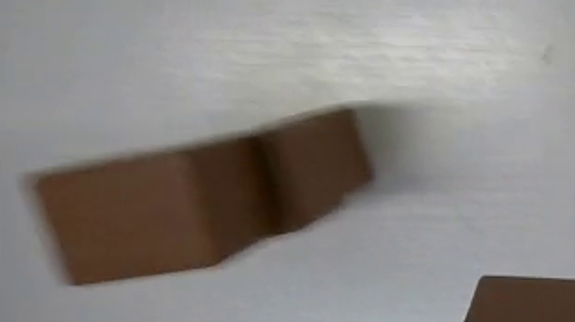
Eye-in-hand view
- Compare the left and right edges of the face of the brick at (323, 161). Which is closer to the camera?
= left
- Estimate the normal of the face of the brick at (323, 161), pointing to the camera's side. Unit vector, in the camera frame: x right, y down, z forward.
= (0.87, -0.22, -0.44)
